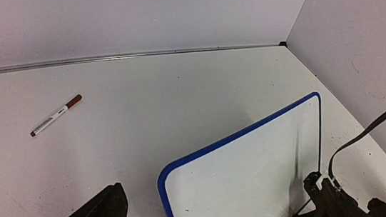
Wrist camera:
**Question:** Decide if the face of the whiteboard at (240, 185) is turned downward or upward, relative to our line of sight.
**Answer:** Down

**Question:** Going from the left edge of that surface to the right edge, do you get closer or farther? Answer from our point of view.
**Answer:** Farther

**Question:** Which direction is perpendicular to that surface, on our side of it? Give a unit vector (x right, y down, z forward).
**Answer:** [0.56, 0.20, -0.80]

